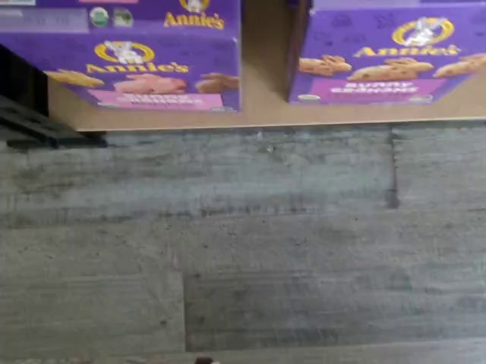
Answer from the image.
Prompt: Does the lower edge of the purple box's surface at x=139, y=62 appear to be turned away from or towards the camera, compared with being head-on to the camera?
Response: Away from the camera

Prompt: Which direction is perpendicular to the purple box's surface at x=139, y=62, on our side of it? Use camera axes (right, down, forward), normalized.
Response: (-0.01, 1.00, -0.08)

